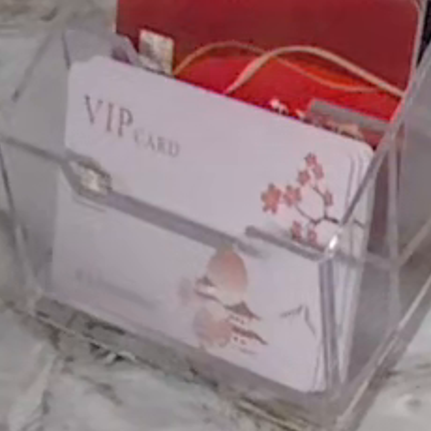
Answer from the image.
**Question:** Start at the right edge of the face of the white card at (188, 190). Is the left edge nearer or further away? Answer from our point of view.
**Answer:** Further away.

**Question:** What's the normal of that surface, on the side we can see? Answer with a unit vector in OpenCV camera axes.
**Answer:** [-0.59, 0.04, -0.81]

